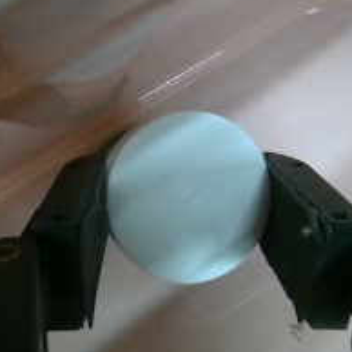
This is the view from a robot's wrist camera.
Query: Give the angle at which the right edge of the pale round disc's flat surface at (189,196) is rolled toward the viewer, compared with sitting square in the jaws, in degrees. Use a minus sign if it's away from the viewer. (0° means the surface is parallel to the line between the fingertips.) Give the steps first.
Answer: Normal (right, down, forward): x=0.17, y=0.01, z=-0.99
Line between the fingertips: x=1.00, y=0.00, z=0.08
Result: -5
